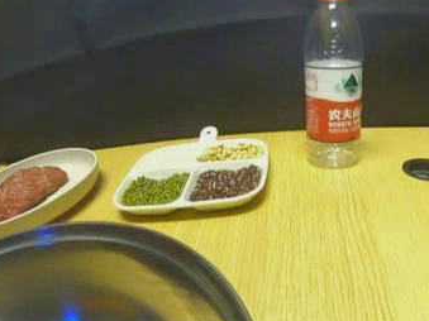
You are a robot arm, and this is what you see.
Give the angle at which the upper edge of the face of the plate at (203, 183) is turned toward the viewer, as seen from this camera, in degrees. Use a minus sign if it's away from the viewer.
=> -60
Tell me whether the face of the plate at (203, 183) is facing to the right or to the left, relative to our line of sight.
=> left
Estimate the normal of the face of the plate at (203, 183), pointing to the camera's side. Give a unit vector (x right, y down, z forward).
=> (-0.18, -0.88, -0.45)
